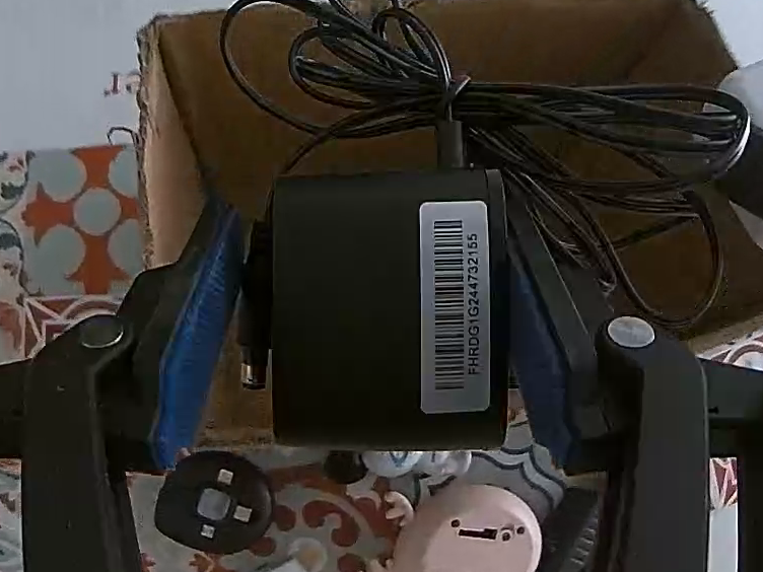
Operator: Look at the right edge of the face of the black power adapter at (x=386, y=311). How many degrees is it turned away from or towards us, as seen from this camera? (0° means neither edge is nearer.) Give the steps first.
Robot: Normal (right, down, forward): x=-0.04, y=-0.01, z=-1.00
Result: 2° towards.
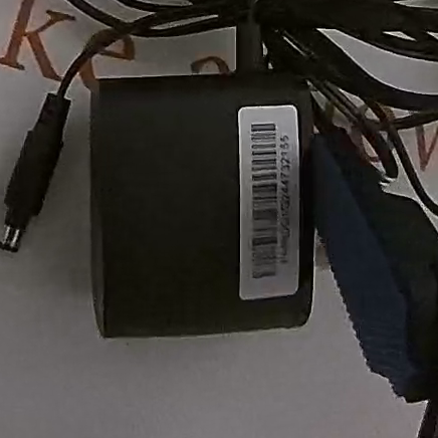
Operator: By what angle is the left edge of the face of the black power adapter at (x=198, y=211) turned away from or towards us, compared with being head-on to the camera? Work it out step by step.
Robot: Normal (right, down, forward): x=0.15, y=0.15, z=-0.98
Result: 7° towards.
